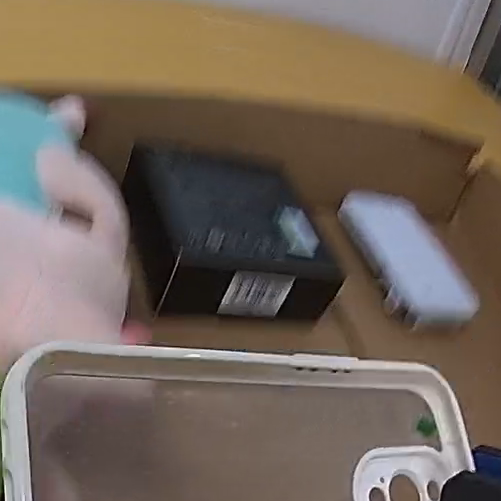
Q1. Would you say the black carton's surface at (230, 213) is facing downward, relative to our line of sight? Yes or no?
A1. no

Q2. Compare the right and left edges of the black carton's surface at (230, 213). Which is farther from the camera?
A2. the right edge

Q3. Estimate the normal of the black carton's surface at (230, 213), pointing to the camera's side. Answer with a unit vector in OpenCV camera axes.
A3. x=0.39, y=-0.72, z=-0.57

